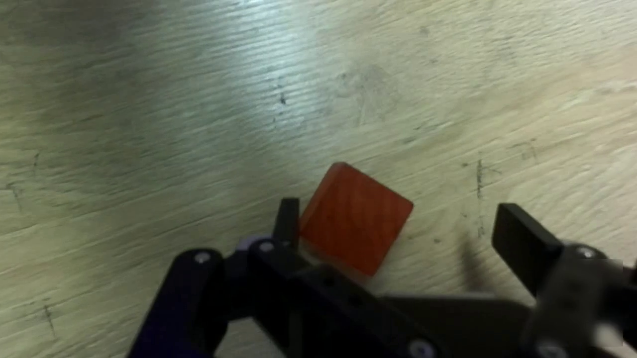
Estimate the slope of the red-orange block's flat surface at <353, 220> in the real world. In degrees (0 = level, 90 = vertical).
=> 2 deg
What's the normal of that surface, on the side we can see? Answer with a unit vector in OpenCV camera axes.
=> (0.06, 0.00, -1.00)
